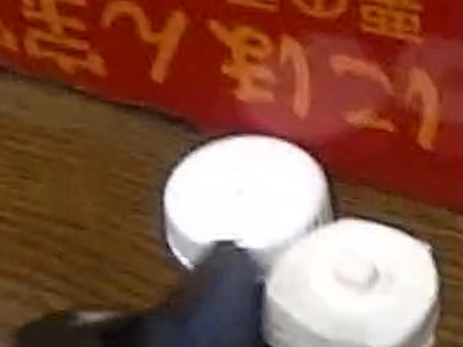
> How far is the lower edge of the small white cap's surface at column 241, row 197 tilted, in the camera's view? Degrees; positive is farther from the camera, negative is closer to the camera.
-43
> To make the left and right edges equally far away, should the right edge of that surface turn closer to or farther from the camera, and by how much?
Turn it farther from the camera by 10°.
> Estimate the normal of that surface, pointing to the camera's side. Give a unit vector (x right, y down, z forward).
(-0.14, -0.69, -0.71)
